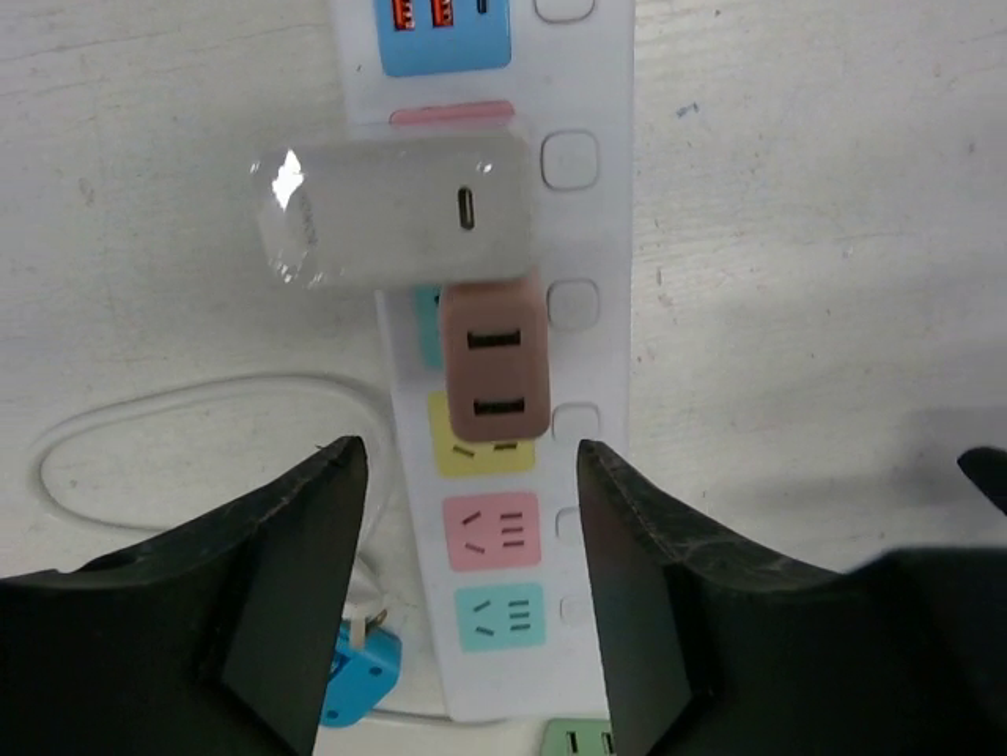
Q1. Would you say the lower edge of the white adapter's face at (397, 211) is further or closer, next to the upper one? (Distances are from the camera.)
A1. further

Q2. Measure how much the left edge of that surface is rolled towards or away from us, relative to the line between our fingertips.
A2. away by 1 deg

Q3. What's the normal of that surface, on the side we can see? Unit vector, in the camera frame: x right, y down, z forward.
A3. x=-0.02, y=0.42, z=-0.91

